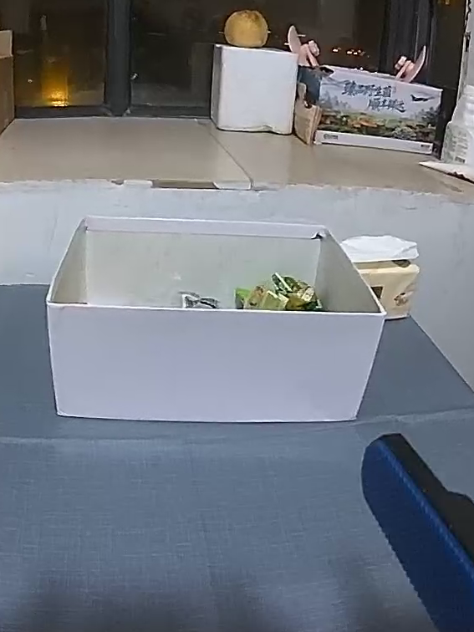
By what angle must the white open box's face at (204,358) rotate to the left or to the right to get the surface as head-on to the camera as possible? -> Turn it 4 deg to the left.
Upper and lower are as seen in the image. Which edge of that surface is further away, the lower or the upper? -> The lower edge.
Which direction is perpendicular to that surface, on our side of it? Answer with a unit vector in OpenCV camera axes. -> (0.12, 0.52, -0.84)
